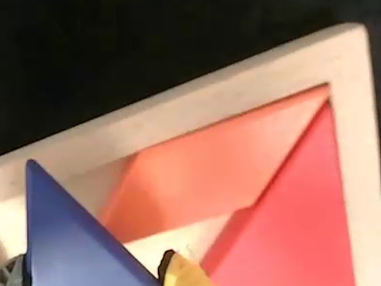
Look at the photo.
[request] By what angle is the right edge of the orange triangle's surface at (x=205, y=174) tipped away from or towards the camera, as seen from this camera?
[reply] 17 degrees away from the camera
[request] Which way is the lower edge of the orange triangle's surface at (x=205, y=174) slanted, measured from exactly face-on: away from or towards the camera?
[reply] away from the camera
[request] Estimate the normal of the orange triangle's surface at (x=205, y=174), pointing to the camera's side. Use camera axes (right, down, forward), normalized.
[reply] (0.25, 0.32, -0.91)
